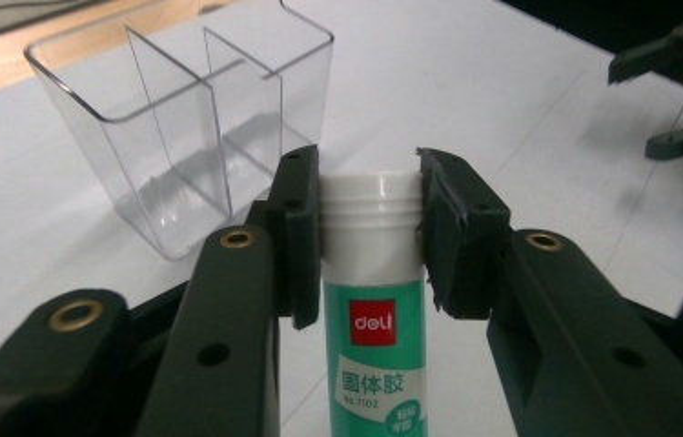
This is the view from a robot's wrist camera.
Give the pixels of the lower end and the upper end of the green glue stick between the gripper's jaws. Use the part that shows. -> 381,436 and 369,173
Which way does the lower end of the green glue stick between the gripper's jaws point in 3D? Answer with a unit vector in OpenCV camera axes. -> (0.05, 1.00, 0.03)
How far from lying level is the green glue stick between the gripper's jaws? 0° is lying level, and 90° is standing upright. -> 36 degrees.
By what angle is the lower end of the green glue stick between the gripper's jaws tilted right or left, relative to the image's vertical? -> 3 degrees right.
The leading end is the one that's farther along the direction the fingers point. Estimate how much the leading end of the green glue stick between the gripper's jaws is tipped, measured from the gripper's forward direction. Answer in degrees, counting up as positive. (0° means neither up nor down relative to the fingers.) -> 74
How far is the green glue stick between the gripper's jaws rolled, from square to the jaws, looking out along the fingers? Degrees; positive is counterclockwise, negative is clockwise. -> 3
